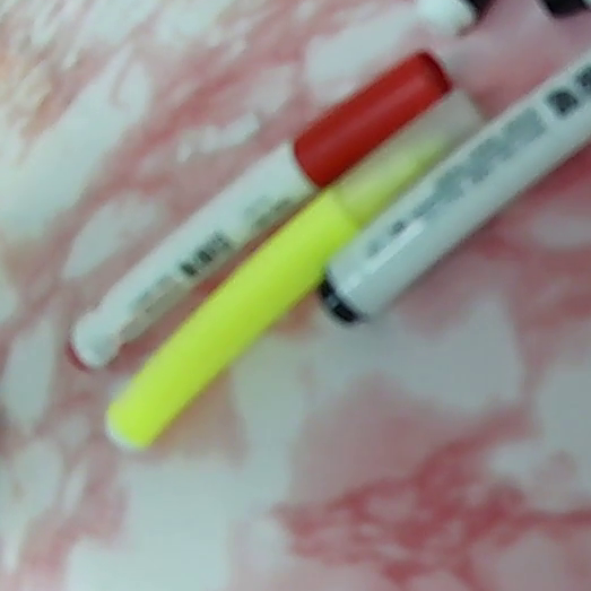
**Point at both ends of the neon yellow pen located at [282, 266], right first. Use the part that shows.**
[472, 104] and [117, 444]

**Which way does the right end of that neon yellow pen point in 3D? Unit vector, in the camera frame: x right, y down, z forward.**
(0.68, -0.59, -0.43)

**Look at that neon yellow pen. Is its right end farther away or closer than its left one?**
closer

